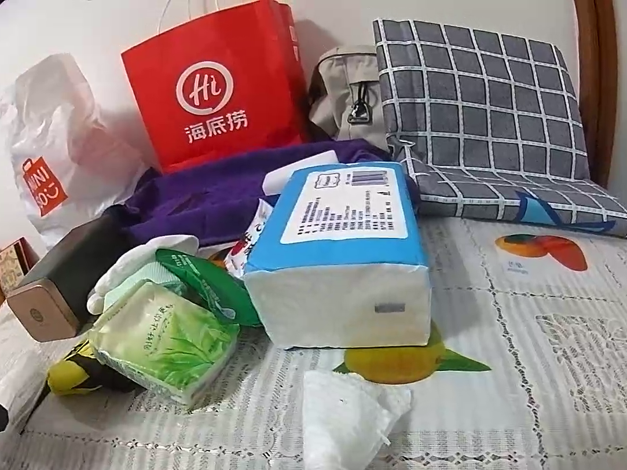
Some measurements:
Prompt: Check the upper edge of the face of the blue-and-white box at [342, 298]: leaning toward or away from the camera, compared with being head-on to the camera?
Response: Toward the camera.

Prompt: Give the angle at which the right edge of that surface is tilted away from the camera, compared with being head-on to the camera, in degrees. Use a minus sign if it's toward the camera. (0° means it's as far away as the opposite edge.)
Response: -4

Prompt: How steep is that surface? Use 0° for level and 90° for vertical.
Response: 90°.

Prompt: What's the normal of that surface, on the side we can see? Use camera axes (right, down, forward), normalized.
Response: x=-0.12, y=0.47, z=-0.88

